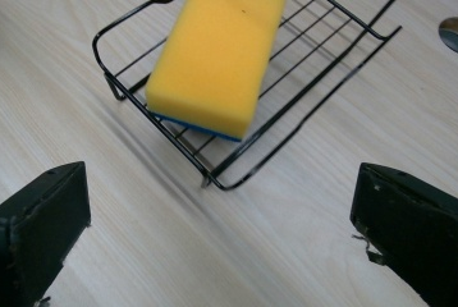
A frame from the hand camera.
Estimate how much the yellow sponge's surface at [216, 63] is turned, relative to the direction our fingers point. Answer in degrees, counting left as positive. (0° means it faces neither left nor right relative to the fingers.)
-1
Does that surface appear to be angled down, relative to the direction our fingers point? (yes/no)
No.
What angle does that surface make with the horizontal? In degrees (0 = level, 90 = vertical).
0 degrees.
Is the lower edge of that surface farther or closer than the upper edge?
Closer.
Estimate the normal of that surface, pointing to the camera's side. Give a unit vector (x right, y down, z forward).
x=0.14, y=-0.34, z=-0.93
